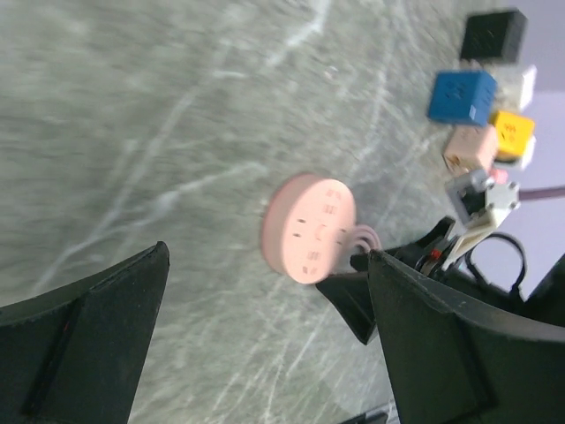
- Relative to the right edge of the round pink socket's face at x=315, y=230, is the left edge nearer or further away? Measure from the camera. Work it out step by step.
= Normal (right, down, forward): (0.68, 0.24, -0.69)
Result: nearer
